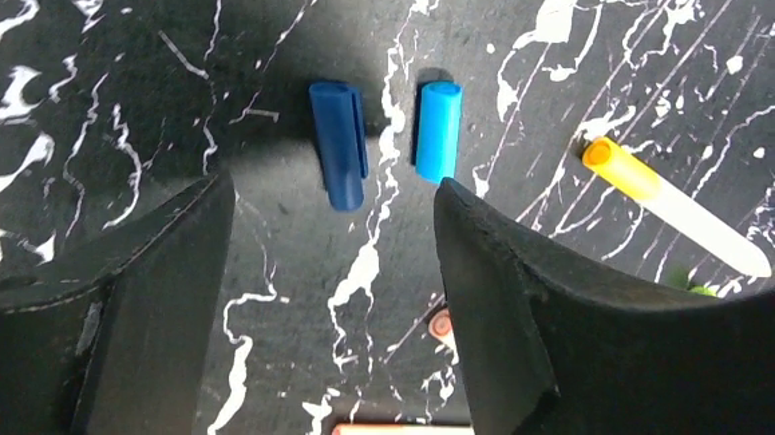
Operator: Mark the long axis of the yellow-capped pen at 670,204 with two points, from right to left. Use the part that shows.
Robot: 769,276 and 589,144
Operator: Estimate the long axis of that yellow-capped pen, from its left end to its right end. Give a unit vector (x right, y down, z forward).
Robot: x=0.74, y=0.35, z=0.57
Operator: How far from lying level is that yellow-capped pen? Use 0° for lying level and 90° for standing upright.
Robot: 1°
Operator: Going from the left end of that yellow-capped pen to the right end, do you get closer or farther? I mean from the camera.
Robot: farther
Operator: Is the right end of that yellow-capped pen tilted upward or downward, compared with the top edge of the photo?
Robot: down
